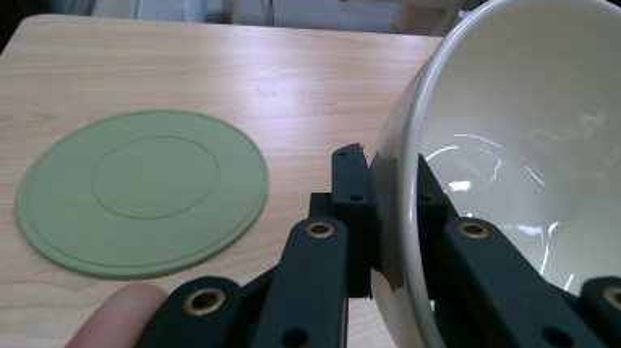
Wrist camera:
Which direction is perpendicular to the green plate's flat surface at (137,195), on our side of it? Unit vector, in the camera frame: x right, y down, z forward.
[0.16, -0.69, -0.71]
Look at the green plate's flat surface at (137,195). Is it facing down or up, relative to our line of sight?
Up
